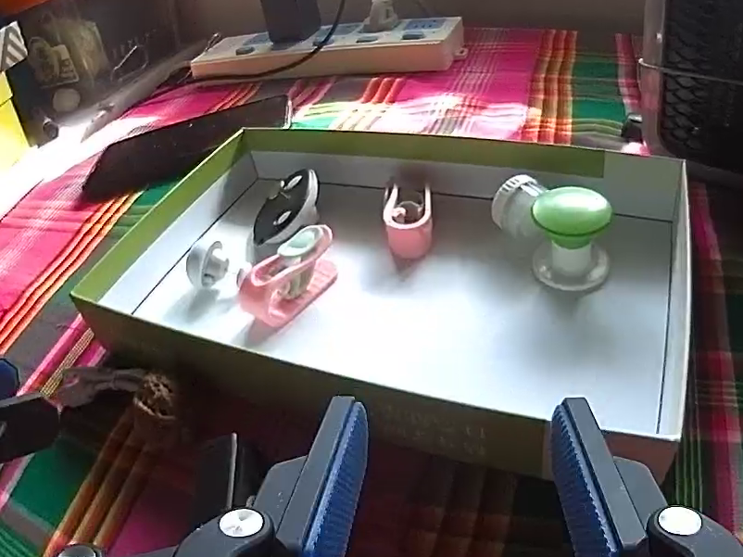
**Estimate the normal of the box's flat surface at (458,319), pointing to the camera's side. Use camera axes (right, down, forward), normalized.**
[-0.19, -0.73, -0.66]

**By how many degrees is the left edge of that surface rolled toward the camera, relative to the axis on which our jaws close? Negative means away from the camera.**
-6

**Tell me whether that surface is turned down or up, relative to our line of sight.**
Up

